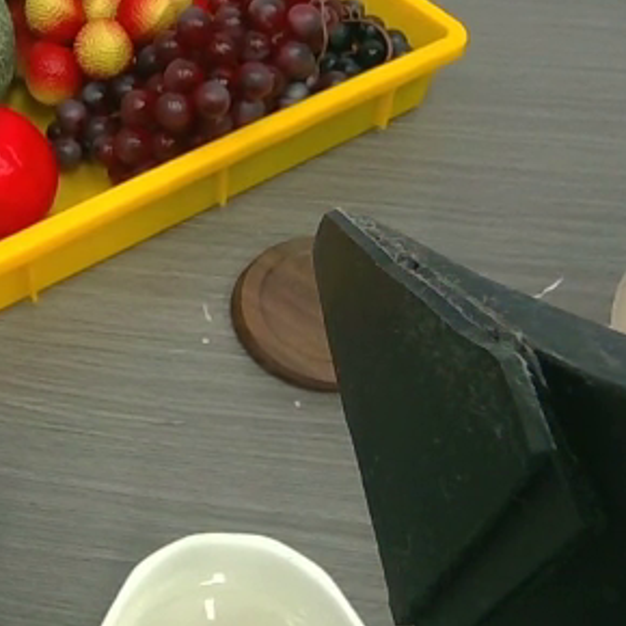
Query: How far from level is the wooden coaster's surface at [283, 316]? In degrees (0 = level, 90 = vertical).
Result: 2 deg.
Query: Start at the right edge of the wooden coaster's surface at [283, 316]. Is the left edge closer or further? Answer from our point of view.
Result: Closer.
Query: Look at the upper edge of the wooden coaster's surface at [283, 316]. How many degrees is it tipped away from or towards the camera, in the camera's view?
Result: Away by 34 deg.
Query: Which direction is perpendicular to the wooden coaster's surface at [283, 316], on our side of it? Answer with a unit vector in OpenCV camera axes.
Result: (0.18, -0.56, -0.81)
